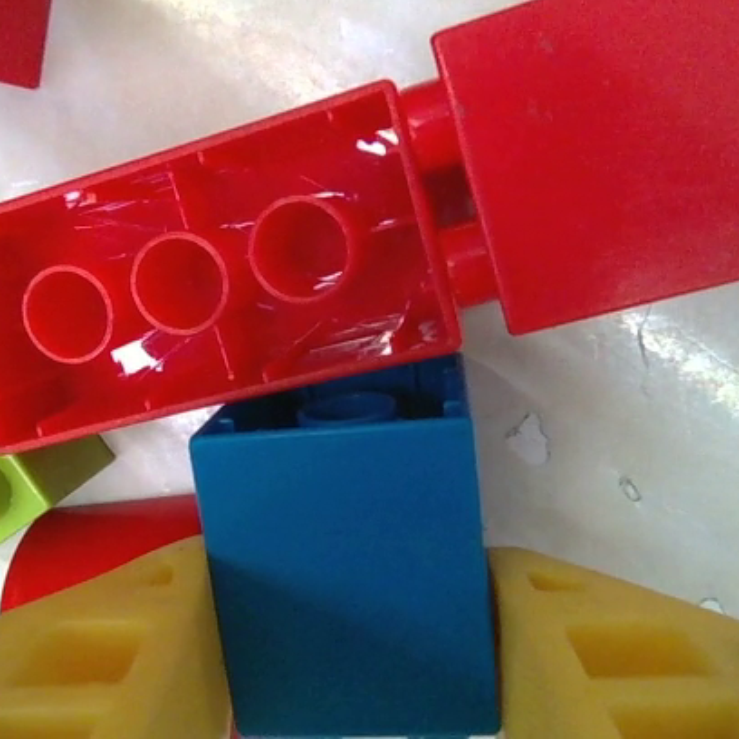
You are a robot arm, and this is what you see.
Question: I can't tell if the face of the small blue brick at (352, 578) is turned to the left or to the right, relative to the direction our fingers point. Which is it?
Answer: Left.

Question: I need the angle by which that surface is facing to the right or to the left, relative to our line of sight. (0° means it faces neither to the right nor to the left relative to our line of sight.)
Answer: Left by 10°.

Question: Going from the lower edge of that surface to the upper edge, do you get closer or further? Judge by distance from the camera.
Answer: Closer.

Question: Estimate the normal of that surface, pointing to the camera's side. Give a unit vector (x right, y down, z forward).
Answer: x=-0.12, y=0.26, z=-0.96

